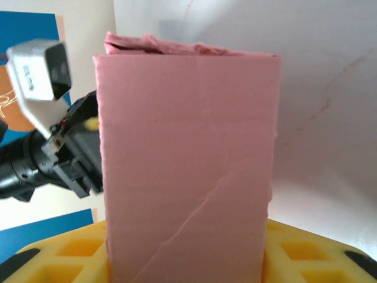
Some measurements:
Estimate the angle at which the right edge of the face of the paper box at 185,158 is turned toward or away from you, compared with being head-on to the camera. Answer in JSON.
{"direction": "away", "degrees": 1}
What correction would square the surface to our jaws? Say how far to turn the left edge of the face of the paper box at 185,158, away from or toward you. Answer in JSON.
{"turn": "away", "degrees": 2}
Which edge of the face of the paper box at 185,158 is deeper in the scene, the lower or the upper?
Lower.
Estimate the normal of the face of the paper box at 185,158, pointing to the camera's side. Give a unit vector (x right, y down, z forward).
(0.03, 0.17, -0.98)
